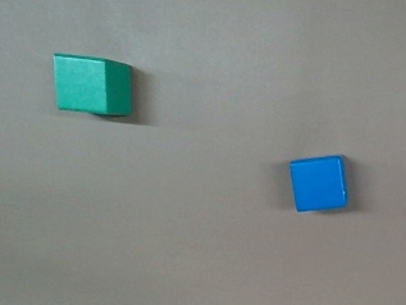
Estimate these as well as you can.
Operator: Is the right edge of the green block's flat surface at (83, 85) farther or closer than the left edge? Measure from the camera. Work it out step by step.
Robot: Normal (right, down, forward): x=-0.30, y=0.11, z=-0.95
Result: Closer
